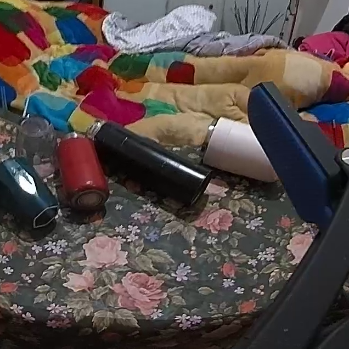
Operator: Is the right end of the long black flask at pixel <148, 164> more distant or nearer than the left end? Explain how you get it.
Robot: Ends: right <203, 194>; left <94, 130>
Axis, left to right (right, down, forward): [0.82, 0.50, -0.27]
Result: nearer
